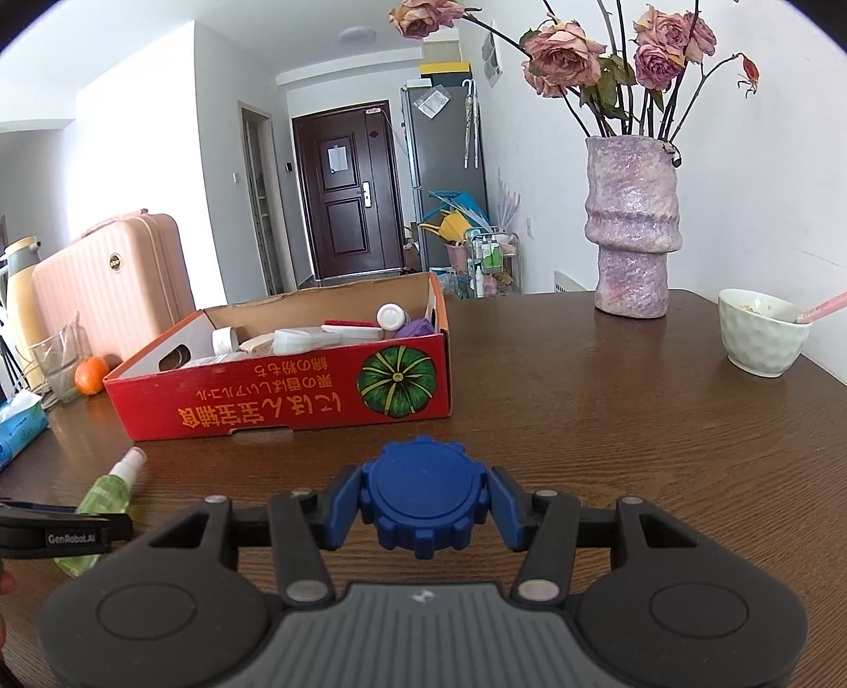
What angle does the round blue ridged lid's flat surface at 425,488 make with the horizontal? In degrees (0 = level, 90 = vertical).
14 degrees
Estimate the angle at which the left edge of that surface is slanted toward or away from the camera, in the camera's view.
1 degree toward the camera
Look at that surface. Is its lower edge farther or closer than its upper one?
closer
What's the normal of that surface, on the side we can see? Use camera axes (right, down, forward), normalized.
(0.01, -0.83, -0.56)
